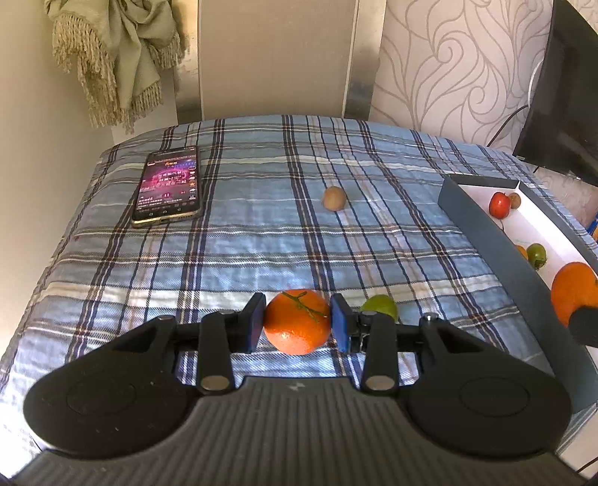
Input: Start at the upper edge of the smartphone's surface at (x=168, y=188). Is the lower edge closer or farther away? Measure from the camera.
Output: closer
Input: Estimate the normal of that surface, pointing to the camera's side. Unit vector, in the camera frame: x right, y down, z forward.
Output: (0.08, -0.72, -0.69)
